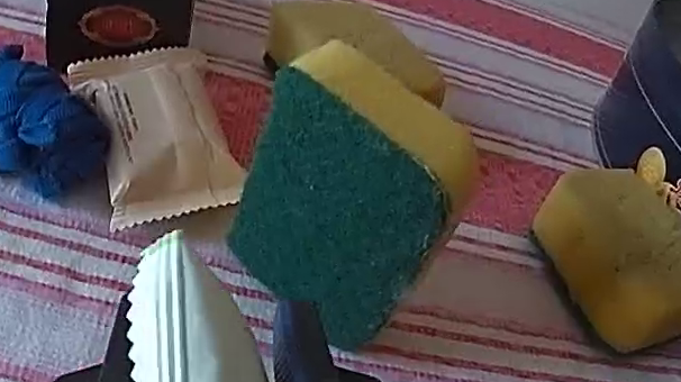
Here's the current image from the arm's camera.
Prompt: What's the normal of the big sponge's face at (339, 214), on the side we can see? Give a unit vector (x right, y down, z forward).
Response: x=-0.54, y=0.36, z=-0.76

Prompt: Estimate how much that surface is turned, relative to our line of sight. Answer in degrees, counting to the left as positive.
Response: 36

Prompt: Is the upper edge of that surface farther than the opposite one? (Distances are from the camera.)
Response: No

